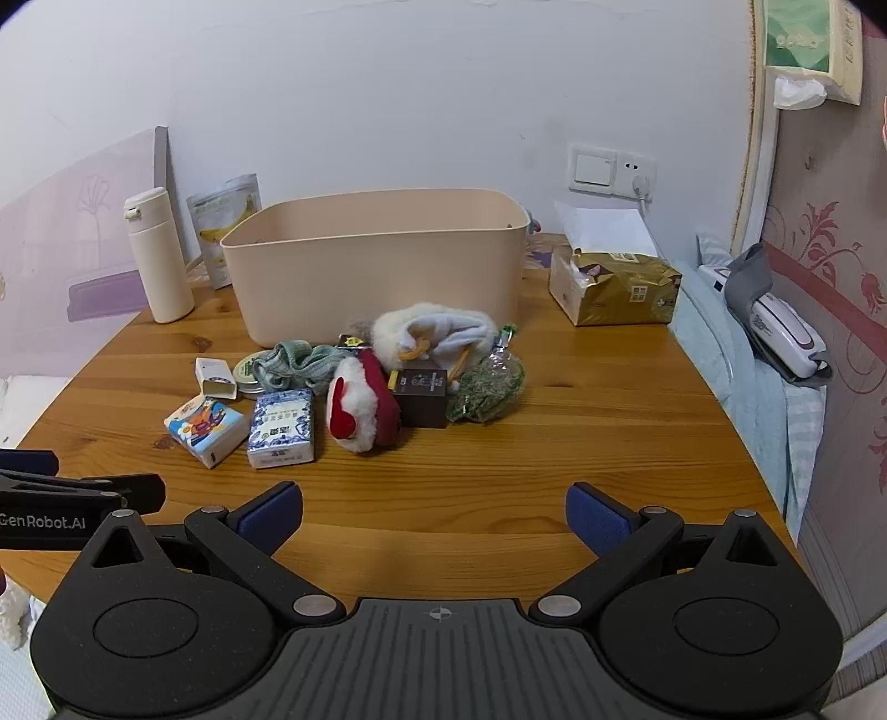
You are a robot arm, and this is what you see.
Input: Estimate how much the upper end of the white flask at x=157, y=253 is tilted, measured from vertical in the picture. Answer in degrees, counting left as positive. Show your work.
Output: Ends: upper x=142, y=184; lower x=177, y=321
Result: 14
